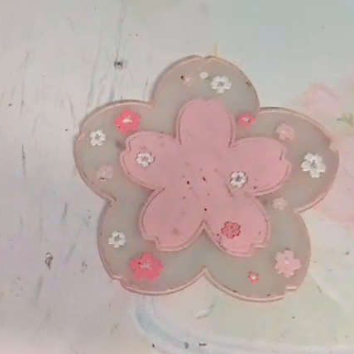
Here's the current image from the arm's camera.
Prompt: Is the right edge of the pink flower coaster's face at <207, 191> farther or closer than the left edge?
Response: Farther

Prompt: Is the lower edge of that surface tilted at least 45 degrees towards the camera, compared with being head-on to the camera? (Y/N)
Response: N

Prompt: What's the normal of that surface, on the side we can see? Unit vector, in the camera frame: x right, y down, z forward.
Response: [0.17, -0.51, -0.85]

